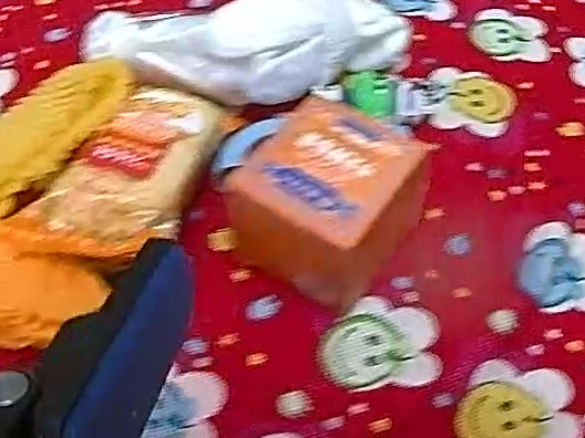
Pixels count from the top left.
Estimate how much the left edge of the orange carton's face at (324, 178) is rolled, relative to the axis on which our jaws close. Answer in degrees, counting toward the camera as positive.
6
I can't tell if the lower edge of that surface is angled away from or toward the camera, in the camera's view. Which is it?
toward
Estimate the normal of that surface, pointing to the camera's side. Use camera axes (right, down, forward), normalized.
(-0.02, -0.55, -0.83)
